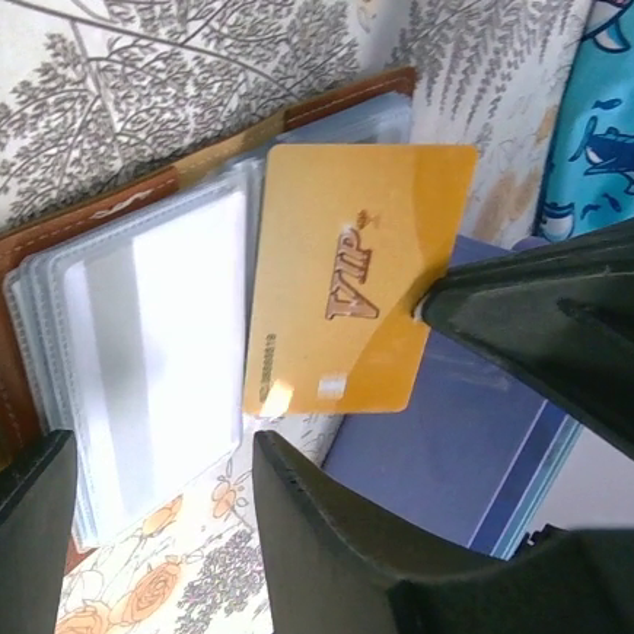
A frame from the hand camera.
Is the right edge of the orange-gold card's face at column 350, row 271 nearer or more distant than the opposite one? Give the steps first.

Normal (right, down, forward): x=0.28, y=0.52, z=-0.81
Result: more distant

